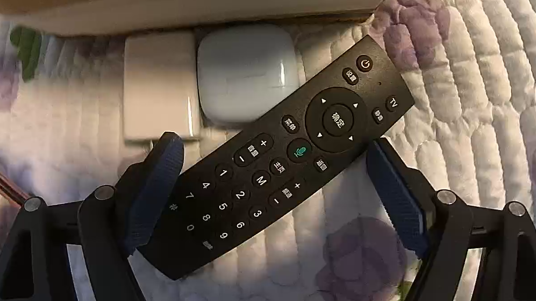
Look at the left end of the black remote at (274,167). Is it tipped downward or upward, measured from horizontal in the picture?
downward
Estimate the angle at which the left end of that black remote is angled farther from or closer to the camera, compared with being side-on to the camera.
5° farther from the camera
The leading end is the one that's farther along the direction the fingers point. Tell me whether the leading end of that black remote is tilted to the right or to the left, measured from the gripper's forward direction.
to the right
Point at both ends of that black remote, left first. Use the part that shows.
(142,256) and (395,61)
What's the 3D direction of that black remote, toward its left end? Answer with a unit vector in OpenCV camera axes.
(-0.78, 0.62, 0.04)
